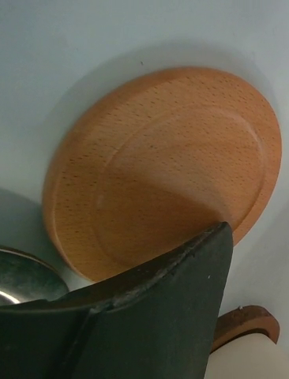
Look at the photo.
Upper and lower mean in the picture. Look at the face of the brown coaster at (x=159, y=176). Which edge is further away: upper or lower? lower
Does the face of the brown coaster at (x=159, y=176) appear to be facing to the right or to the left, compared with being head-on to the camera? right
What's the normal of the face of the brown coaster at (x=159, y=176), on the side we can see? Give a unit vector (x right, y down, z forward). x=0.42, y=0.49, z=-0.76
